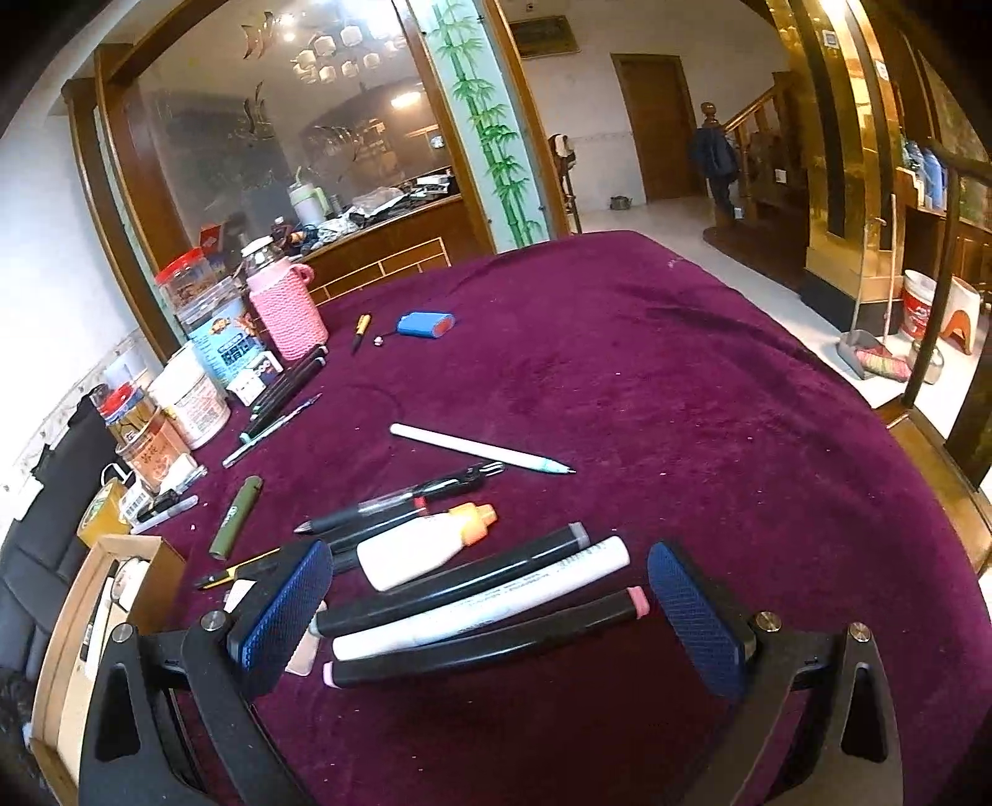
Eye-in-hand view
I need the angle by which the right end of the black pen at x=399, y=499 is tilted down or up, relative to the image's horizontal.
17° up
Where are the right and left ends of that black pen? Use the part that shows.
x=504, y=466 and x=293, y=529
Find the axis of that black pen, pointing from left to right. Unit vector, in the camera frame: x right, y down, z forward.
(0.95, -0.31, 0.03)
